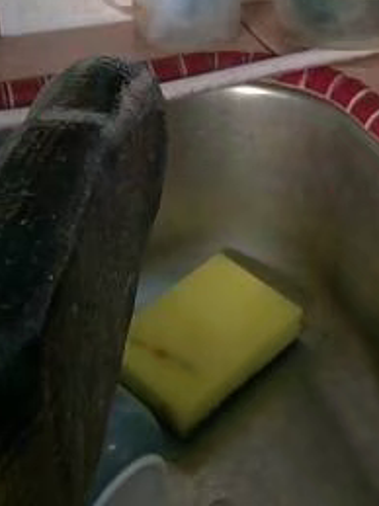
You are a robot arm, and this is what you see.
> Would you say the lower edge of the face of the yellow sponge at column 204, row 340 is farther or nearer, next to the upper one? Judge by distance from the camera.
Nearer
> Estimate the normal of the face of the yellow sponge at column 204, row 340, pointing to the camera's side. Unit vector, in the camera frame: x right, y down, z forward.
x=-0.02, y=-0.71, z=-0.71
